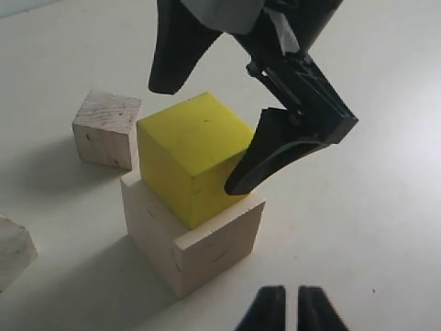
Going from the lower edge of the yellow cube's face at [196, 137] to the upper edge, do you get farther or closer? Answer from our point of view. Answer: farther
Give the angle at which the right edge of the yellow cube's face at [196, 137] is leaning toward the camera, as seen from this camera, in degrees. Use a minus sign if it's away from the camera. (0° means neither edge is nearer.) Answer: -4
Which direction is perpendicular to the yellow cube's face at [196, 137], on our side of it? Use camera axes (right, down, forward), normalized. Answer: (0.08, -0.64, -0.76)
